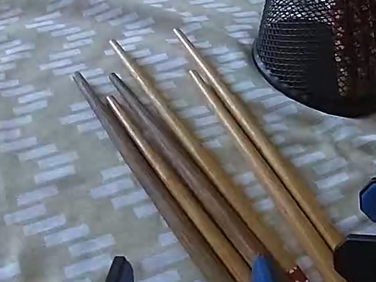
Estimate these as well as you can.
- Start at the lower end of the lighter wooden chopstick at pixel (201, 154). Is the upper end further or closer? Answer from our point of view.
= Further.
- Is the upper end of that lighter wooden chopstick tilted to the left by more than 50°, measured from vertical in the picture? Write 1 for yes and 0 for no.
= 0
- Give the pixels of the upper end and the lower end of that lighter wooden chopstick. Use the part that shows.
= (110, 40) and (290, 268)
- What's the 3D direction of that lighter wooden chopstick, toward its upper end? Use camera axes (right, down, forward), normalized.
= (-0.53, -0.67, 0.52)
